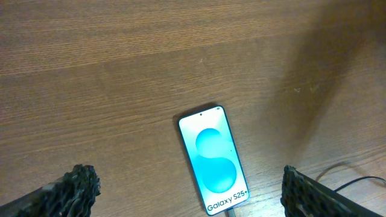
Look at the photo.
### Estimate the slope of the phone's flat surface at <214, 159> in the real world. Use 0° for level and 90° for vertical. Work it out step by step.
Normal (right, down, forward): (0.21, -0.01, -0.98)
Up: (0.23, -0.02, -0.97)
Result: 1 degree

